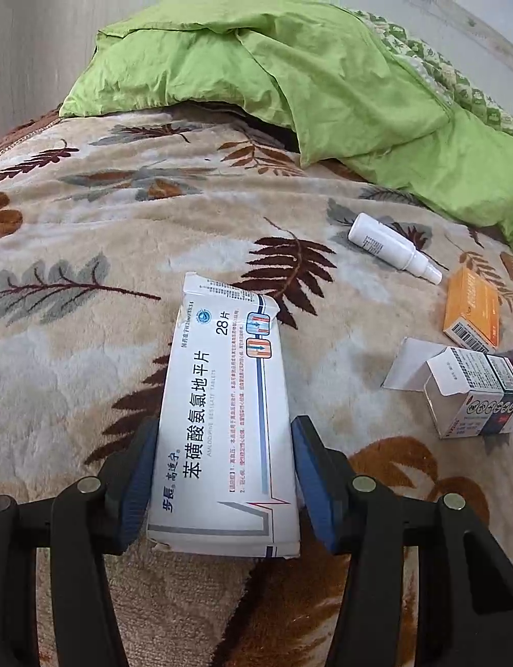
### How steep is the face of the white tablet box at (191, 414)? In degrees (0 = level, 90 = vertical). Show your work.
Normal (right, down, forward): [0.19, -0.65, -0.74]
Up: [0.23, -0.65, -0.73]
Result: 2 degrees

